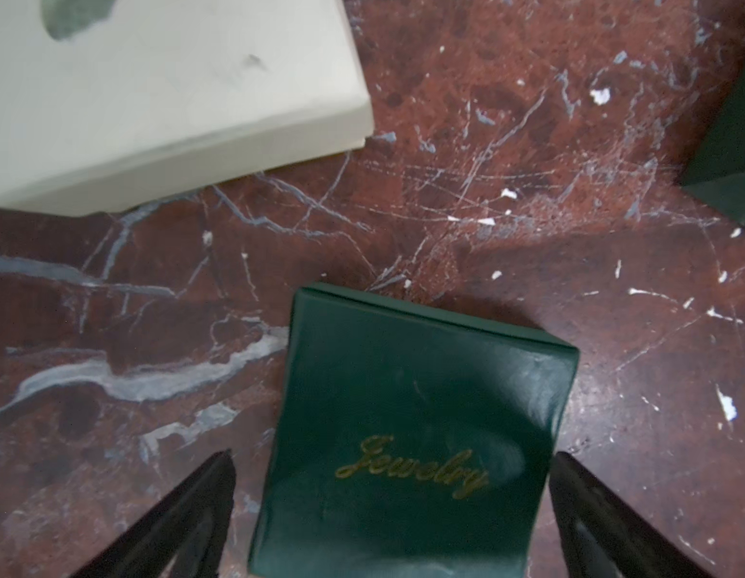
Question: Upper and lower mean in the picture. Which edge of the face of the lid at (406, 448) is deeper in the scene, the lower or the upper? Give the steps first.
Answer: Normal (right, down, forward): (-0.05, 0.08, -1.00)
Result: The lower edge

